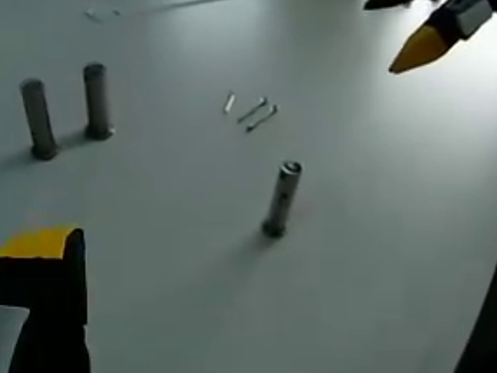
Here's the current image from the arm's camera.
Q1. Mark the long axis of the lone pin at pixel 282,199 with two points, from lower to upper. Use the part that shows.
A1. 270,238 and 293,160

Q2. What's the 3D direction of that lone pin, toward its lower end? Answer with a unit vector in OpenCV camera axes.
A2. (-0.15, 0.70, 0.70)

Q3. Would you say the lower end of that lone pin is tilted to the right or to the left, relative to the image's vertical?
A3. left

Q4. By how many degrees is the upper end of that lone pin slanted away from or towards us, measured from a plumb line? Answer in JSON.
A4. {"direction": "away", "degrees": 1}

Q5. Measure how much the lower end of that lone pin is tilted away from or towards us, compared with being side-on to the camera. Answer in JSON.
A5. {"direction": "away", "degrees": 46}

